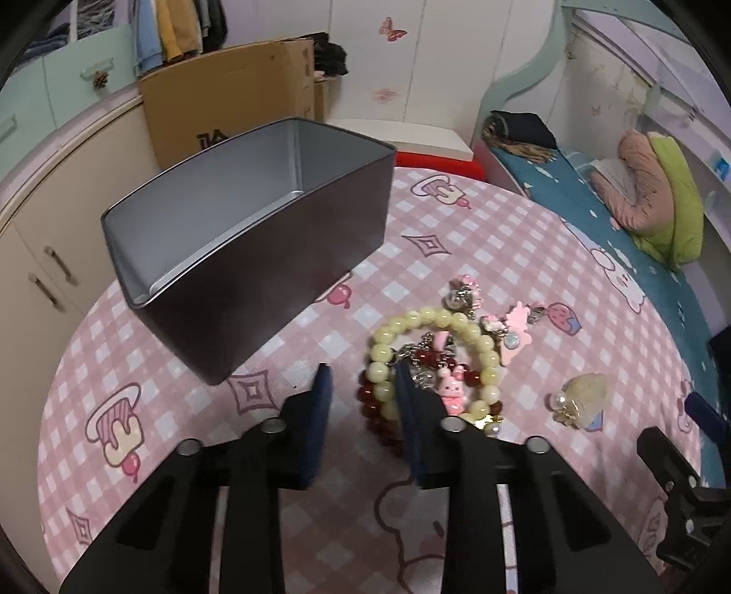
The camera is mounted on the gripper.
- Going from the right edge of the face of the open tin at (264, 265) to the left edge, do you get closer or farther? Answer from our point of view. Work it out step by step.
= Normal (right, down, forward): (0.77, 0.54, -0.34)
Result: closer
